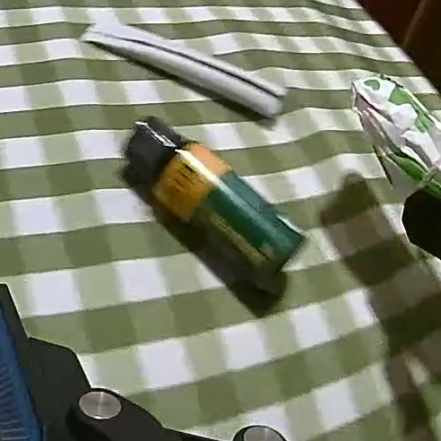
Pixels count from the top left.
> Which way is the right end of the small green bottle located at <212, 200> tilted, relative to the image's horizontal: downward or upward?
down
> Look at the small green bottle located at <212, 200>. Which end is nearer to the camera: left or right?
the right end
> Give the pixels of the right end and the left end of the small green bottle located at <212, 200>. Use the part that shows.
<293, 269> and <128, 134>
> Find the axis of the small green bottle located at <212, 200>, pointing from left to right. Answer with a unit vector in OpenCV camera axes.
[0.78, 0.62, -0.13]
